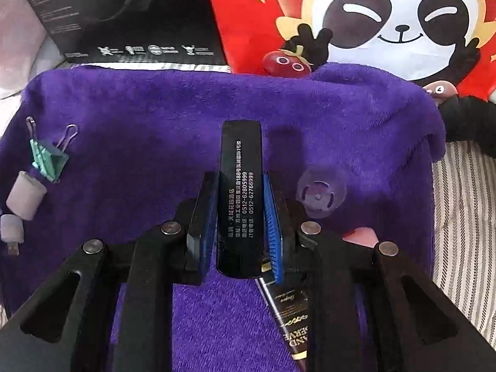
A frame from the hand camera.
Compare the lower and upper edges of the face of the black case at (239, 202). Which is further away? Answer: Upper.
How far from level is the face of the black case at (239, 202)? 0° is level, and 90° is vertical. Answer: 7°.
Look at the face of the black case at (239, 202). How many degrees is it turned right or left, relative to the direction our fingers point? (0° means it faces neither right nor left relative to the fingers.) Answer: 4° left.
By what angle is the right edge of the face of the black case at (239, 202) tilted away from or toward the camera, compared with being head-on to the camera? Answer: 3° toward.
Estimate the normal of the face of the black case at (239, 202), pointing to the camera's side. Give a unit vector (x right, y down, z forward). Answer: x=-0.02, y=-0.24, z=-0.97
